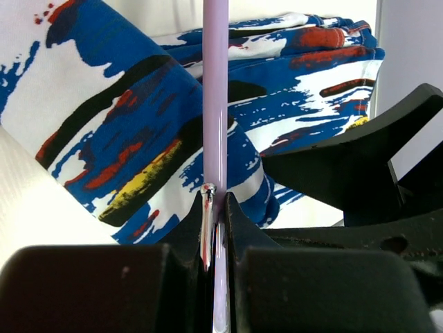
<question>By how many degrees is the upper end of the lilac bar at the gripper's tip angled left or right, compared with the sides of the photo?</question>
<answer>0 deg</answer>
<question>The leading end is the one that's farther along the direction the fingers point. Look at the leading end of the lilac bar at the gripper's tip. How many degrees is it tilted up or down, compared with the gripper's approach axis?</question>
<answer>Up by 48 deg</answer>
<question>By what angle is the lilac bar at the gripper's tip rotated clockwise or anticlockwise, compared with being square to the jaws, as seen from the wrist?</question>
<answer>0 deg</answer>
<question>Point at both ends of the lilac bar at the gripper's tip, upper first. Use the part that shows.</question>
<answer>(214, 0) and (216, 213)</answer>
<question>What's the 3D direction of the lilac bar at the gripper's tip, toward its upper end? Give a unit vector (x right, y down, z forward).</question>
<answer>(0.00, -0.99, -0.14)</answer>
